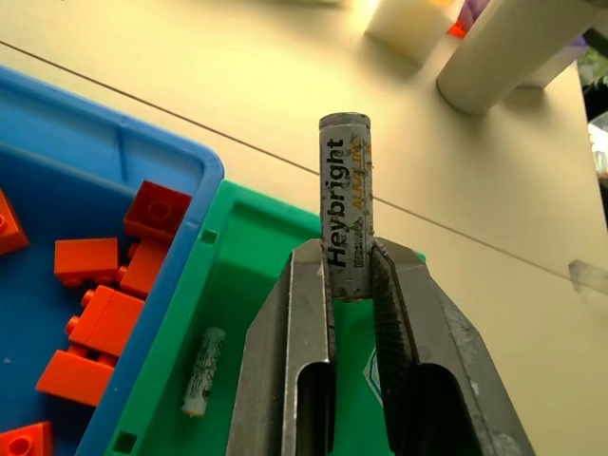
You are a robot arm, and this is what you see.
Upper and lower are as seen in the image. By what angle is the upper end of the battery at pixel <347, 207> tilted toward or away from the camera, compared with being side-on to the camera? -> 6 degrees away from the camera.
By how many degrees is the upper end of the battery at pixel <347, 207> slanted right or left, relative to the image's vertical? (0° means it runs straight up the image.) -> 2 degrees left.
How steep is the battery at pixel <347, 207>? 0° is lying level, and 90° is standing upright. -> 22 degrees.
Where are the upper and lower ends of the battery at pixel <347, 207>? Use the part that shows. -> <343, 113> and <350, 299>
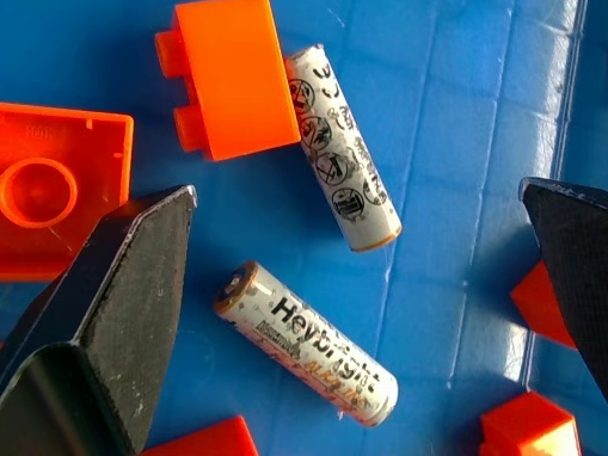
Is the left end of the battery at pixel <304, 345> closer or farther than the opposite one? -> Closer.
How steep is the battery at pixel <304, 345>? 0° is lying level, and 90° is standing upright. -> 1 degree.
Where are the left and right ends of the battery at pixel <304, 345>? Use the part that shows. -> <226, 282> and <390, 412>
